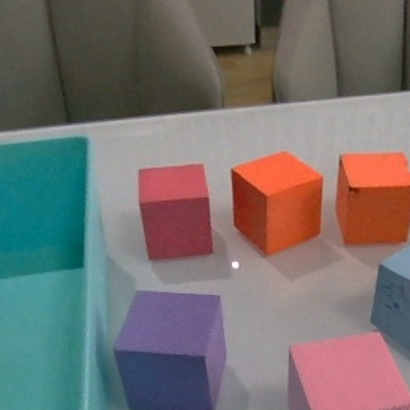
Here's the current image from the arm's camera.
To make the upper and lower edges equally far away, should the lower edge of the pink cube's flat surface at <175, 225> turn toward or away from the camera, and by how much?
turn it toward the camera by 34 degrees
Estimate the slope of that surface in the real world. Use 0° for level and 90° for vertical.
88 degrees
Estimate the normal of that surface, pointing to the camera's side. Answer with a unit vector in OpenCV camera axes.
(0.12, 0.53, -0.84)
